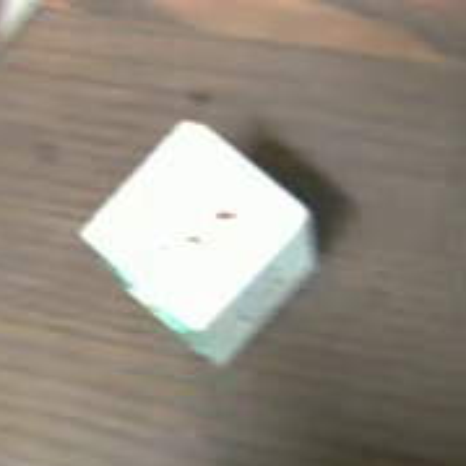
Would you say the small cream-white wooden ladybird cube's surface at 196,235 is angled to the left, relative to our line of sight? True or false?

true

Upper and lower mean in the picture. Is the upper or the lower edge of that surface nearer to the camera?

lower

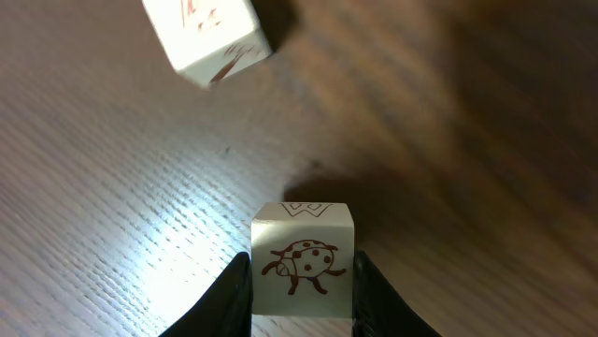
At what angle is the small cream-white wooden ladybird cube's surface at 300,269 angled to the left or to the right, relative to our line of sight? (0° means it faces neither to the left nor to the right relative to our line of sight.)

left by 2 degrees

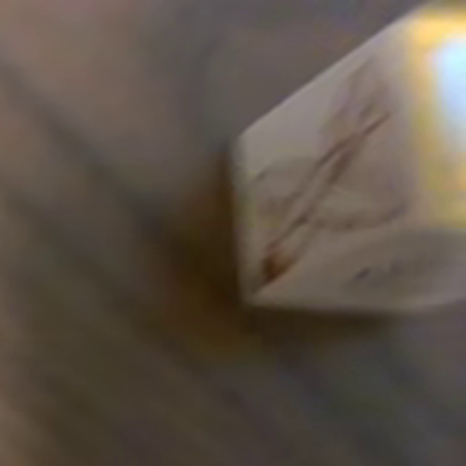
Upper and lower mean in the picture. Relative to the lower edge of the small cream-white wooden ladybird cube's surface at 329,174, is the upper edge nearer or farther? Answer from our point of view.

farther

